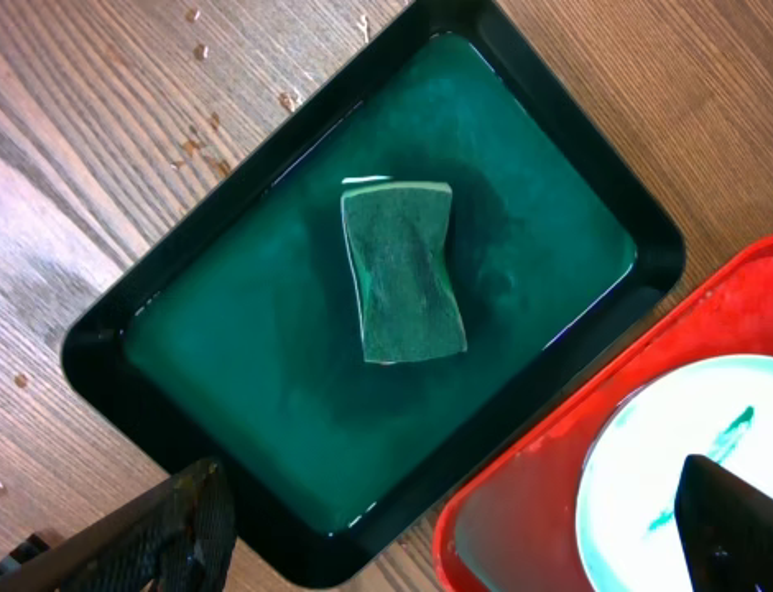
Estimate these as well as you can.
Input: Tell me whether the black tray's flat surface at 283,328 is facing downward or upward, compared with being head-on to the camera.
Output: Downward
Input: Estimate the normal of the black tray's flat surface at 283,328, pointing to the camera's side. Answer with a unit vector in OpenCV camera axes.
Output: (-0.04, 0.13, -0.99)
